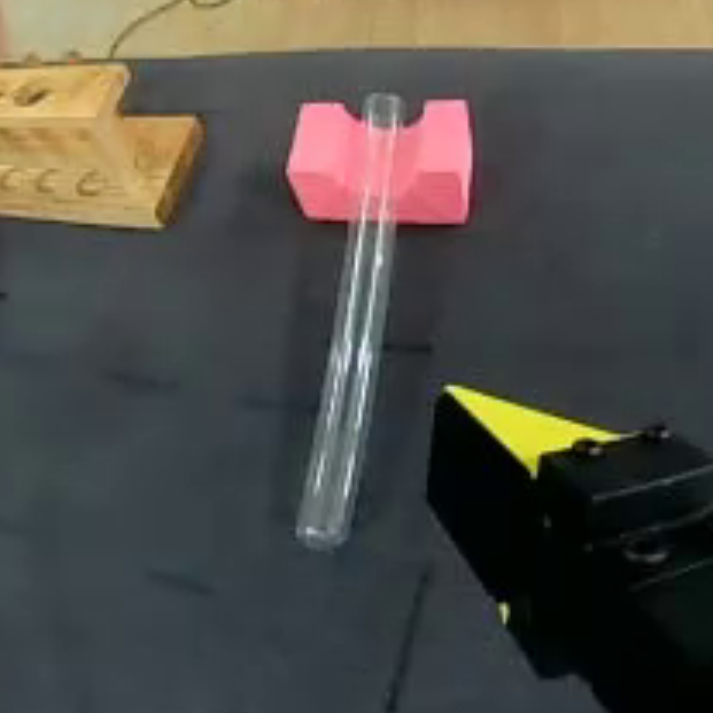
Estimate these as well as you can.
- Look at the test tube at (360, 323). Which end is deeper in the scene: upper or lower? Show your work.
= Ends: lower (320, 550); upper (388, 94)
Axis, upper to lower (right, down, forward): [-0.14, 0.95, -0.28]
Result: Upper
